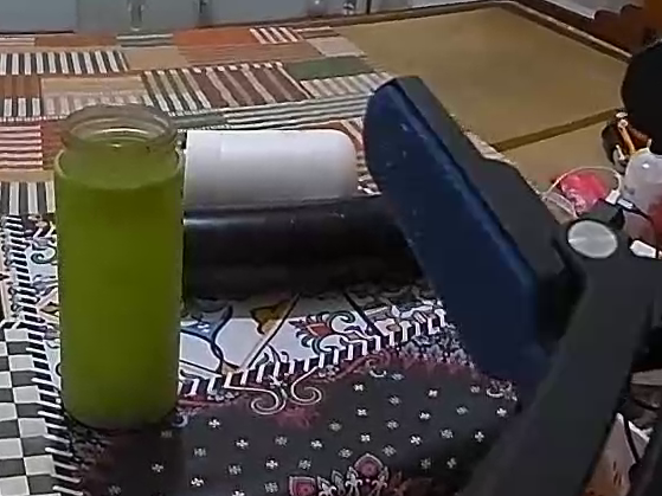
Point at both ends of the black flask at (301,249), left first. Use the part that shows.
(183,255) and (418,237)

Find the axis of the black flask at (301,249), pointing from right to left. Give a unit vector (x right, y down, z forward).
x=-0.96, y=0.05, z=-0.28

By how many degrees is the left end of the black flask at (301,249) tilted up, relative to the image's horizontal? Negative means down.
-5

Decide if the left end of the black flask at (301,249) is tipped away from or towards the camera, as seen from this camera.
Towards.

